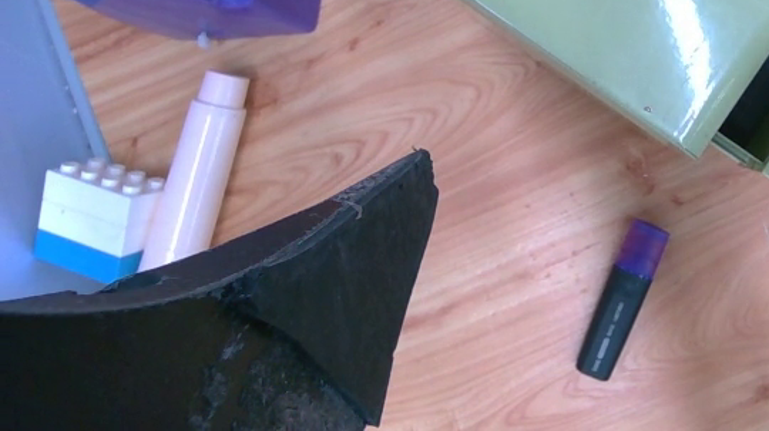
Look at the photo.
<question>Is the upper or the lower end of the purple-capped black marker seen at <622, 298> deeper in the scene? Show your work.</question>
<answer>Ends: upper <652, 225>; lower <589, 376>
Axis, lower to upper (right, down, forward): x=0.33, y=-0.90, z=-0.29
Result: the lower end</answer>
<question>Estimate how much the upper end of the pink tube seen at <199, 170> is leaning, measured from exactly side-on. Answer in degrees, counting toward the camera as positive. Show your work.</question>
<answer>Ends: upper <228, 74>; lower <169, 273>
Axis, lower to upper (right, down, forward): x=0.23, y=-0.95, z=-0.22
Result: 12</answer>
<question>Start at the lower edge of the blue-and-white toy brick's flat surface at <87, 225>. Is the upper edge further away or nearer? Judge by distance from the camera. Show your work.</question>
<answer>Normal (right, down, forward): x=-0.50, y=0.21, z=-0.84
Result: nearer</answer>
